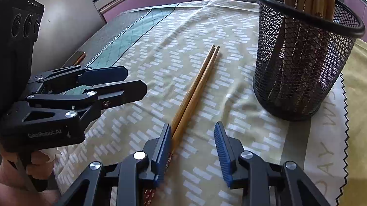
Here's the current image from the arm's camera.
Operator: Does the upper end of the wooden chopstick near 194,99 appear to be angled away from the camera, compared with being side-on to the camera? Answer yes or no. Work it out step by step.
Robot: Ends: upper 218,46; lower 170,152
Axis, lower to upper (right, down, forward): [0.40, -0.81, 0.42]
Result: Yes
